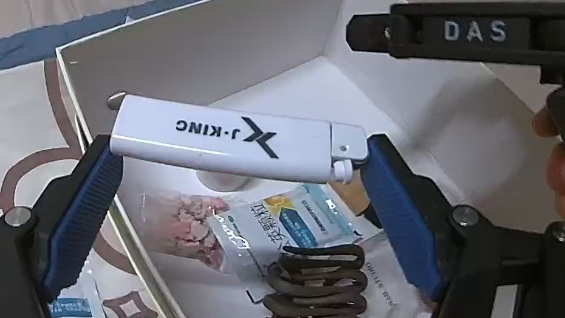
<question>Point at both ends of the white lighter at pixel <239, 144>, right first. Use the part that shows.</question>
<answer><367, 157> and <112, 123></answer>
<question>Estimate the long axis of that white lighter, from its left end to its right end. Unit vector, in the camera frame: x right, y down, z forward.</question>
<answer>(0.98, 0.11, 0.16)</answer>
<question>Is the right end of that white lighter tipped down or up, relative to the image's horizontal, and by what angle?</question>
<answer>7° down.</answer>
